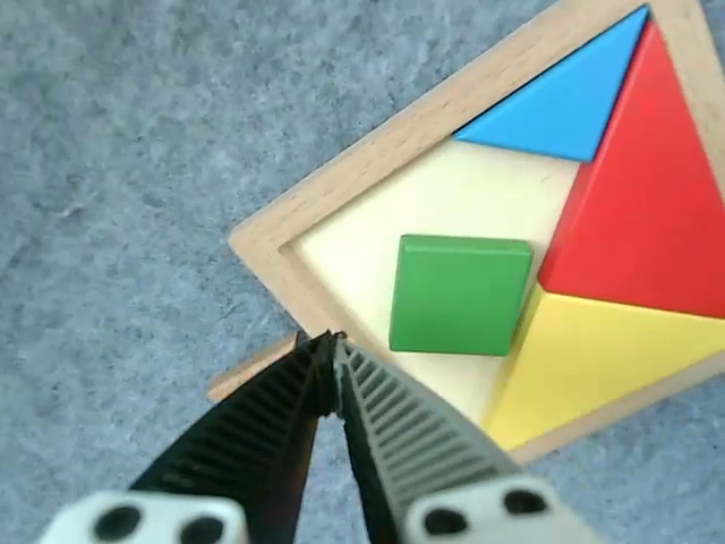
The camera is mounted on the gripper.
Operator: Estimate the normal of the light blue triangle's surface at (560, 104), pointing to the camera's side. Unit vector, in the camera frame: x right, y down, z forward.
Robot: (-0.02, 0.43, -0.90)
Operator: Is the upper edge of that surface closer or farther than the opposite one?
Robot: Closer.
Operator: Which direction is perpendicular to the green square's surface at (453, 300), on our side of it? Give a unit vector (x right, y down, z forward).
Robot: (-0.03, 0.47, -0.88)
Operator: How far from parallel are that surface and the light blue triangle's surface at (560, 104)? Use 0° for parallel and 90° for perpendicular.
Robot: 3 degrees.
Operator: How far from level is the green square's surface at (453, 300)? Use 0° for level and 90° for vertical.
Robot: 2 degrees.
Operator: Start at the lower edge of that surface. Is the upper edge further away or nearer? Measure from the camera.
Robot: Nearer.
